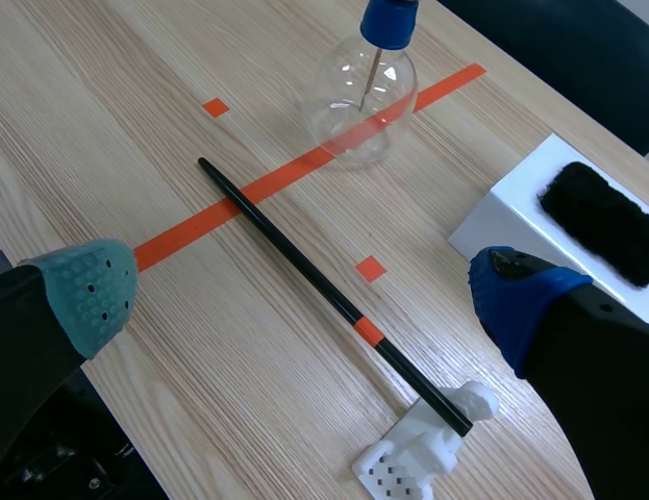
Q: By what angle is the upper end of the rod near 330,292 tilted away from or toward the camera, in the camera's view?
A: Away from the camera by 20°
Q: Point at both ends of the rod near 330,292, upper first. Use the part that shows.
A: 199,158 and 467,432
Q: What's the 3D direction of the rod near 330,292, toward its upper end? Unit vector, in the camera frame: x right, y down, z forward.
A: [-0.67, -0.65, 0.36]
